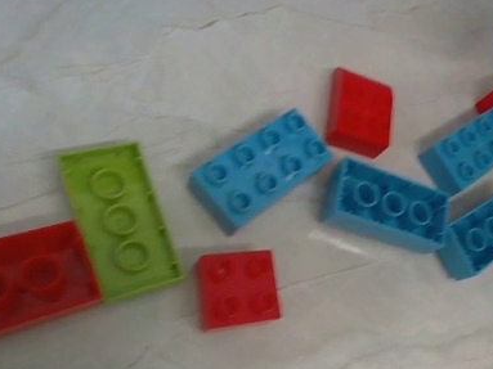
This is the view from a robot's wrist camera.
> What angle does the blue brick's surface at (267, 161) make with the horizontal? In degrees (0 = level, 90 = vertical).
1 deg
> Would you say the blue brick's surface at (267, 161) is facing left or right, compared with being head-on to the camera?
right
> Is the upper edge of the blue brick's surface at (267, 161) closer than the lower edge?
no
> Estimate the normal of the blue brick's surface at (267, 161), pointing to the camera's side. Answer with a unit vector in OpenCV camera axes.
[0.22, -0.33, -0.92]
